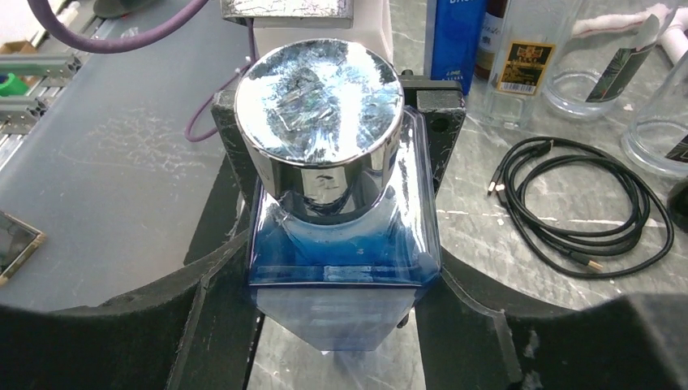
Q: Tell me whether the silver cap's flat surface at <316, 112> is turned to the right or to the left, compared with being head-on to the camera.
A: Left
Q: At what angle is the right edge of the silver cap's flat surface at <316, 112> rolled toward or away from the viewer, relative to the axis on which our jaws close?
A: 3 deg toward
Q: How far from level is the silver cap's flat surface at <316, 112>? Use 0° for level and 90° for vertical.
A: 5 deg
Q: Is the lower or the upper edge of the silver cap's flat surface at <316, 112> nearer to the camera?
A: Lower
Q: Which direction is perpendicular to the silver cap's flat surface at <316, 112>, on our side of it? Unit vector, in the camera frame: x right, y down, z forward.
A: (-0.08, -0.46, -0.88)
